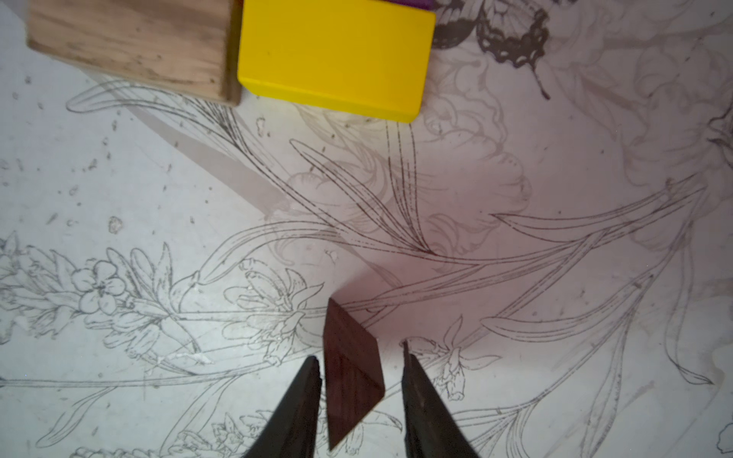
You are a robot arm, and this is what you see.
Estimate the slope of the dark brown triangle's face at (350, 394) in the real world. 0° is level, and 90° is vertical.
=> 6°
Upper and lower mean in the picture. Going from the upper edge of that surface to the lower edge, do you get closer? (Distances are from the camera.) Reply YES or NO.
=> NO
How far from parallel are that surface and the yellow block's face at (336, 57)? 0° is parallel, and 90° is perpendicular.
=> 6°
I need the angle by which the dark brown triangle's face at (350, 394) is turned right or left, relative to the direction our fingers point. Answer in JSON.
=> {"direction": "right", "degrees": 7}
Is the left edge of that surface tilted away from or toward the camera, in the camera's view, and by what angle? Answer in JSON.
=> {"direction": "toward", "degrees": 5}
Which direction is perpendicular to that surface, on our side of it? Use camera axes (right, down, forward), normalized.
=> [0.13, 0.09, -0.99]
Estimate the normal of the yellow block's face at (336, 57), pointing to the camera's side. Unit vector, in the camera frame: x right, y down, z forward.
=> [0.06, 0.18, -0.98]
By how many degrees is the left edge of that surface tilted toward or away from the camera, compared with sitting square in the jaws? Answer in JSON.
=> {"direction": "toward", "degrees": 2}
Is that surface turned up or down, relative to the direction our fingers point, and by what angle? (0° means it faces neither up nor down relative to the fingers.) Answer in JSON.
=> {"direction": "up", "degrees": 17}
